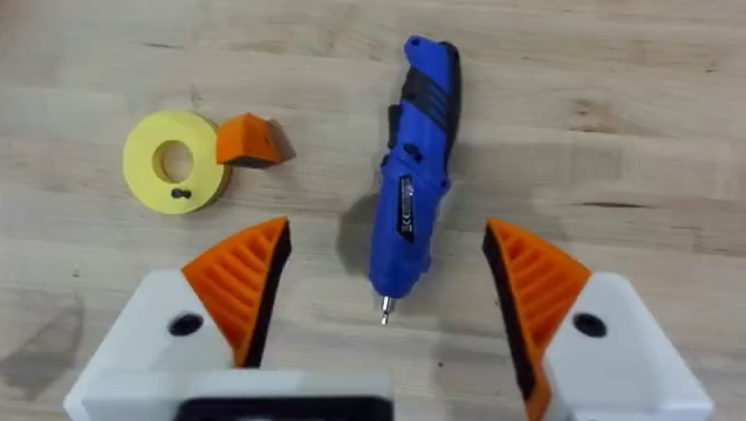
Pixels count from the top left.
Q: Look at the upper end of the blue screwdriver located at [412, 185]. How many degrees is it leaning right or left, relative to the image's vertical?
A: 10 degrees right
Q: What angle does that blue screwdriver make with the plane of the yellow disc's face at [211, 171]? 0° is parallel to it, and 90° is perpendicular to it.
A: 2 degrees
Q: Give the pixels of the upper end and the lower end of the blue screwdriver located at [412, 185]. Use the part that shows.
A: [438, 39] and [386, 325]
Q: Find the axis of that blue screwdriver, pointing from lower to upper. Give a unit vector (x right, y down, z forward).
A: [0.18, -0.98, -0.03]
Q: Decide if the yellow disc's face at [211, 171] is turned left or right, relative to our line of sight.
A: left
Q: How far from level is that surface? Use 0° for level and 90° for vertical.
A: 1 degree
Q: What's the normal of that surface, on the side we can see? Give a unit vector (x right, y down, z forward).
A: [-0.08, 0.06, -1.00]
